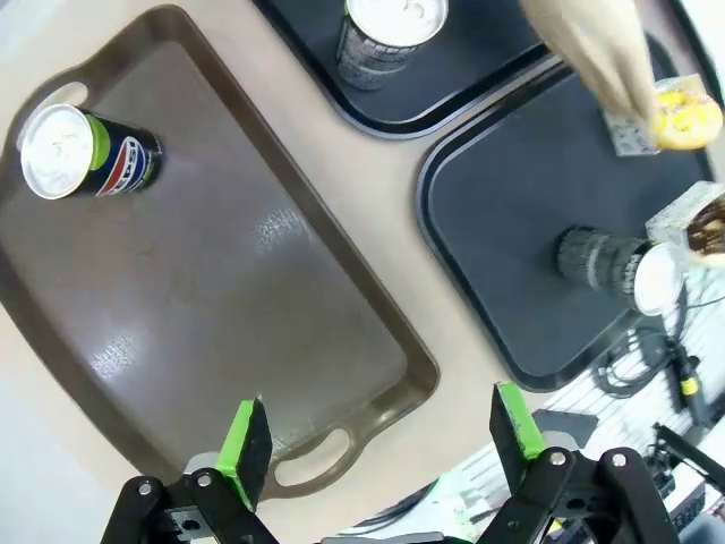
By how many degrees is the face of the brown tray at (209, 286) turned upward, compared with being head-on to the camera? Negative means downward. -15
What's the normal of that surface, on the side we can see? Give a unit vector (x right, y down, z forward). [0.12, 0.22, -0.97]
